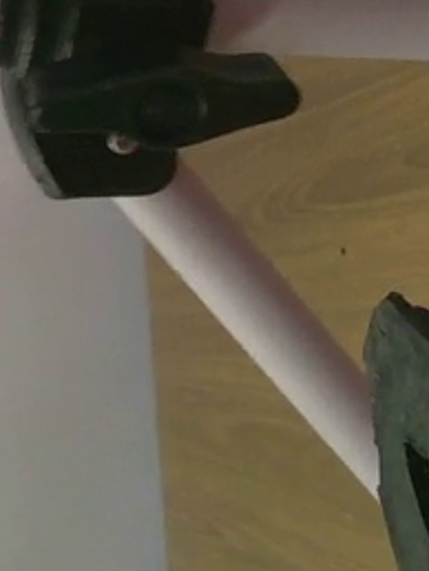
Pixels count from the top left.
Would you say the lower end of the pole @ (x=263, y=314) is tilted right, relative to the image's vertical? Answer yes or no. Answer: yes
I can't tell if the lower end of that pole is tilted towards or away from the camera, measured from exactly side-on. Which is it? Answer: away
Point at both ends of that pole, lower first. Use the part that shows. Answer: (x=395, y=474) and (x=148, y=174)
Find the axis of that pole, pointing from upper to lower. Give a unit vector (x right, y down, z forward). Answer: x=0.59, y=0.72, z=0.36
